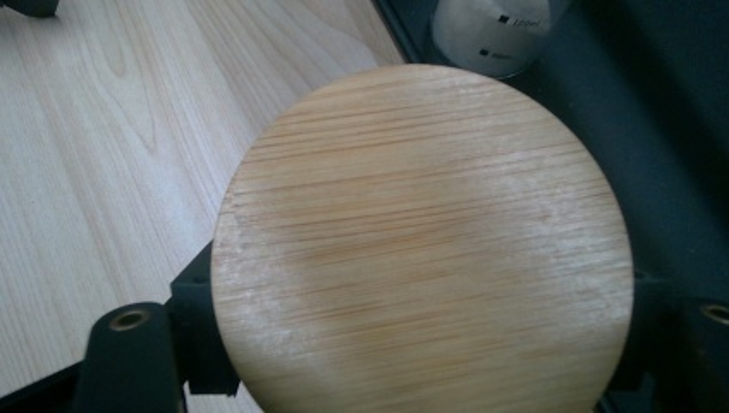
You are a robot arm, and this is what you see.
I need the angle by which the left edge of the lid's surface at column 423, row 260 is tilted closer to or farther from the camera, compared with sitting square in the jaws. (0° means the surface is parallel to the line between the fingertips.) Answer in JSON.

{"direction": "closer", "degrees": 1}

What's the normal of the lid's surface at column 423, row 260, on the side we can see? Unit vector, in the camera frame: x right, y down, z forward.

(0.02, -0.13, -0.99)

